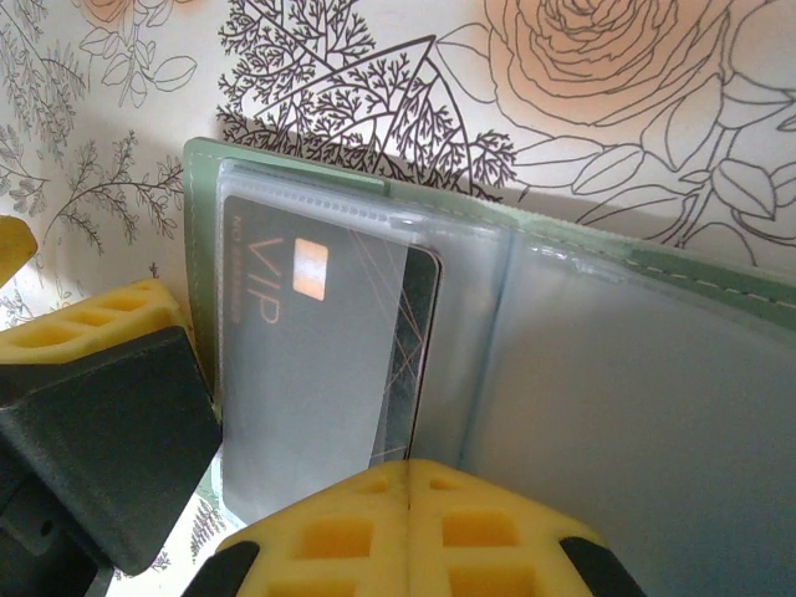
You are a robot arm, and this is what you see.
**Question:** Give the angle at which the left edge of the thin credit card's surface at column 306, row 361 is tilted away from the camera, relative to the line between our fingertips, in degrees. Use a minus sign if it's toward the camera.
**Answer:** 32

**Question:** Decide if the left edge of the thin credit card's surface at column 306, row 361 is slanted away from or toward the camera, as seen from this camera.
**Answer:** away from the camera

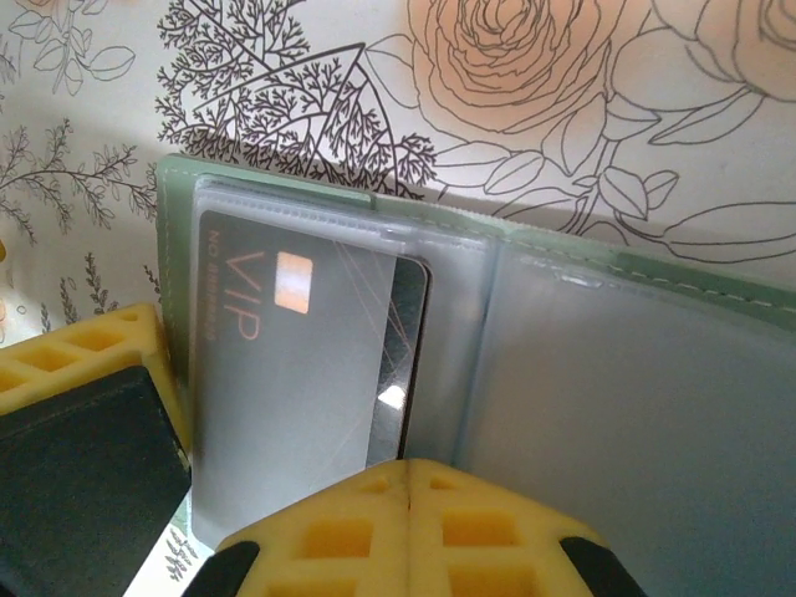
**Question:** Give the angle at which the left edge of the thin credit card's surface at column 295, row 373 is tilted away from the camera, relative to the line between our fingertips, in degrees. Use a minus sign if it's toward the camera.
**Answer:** 28

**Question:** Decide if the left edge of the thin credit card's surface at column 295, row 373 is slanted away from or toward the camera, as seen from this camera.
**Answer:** away from the camera

